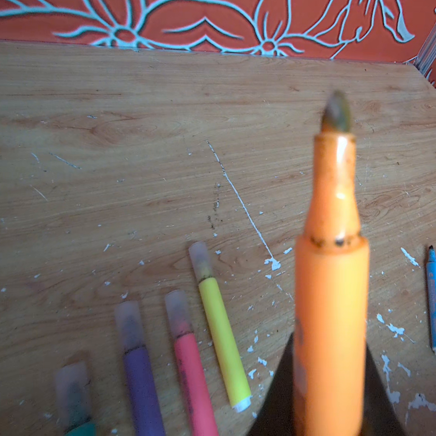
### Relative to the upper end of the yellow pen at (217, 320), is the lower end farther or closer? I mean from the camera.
closer

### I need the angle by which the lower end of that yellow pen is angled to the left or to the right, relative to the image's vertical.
right by 16°

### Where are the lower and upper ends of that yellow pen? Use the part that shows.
(243, 410) and (195, 242)

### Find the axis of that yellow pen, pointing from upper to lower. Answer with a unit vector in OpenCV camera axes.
[0.29, 0.83, -0.48]

